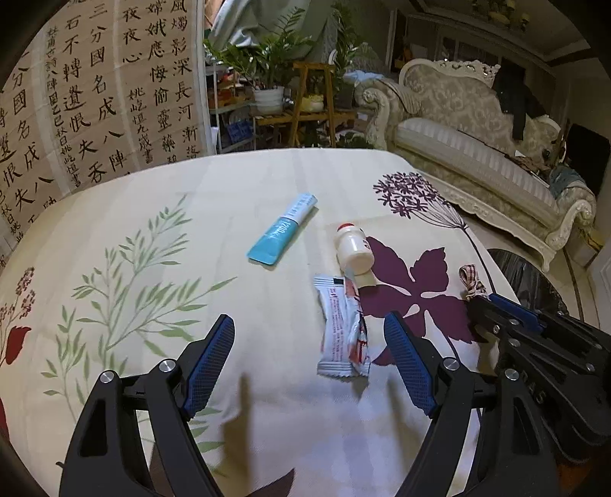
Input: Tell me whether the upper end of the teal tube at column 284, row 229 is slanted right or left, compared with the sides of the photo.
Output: Right
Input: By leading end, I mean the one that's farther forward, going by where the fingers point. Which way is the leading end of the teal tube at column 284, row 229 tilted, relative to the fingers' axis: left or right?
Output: Right
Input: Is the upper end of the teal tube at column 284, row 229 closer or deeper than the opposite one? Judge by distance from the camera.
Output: Deeper
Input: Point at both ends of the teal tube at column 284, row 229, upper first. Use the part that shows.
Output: column 313, row 194 and column 256, row 265
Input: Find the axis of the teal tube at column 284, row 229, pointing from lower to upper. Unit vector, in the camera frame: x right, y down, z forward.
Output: (0.44, -0.67, 0.60)
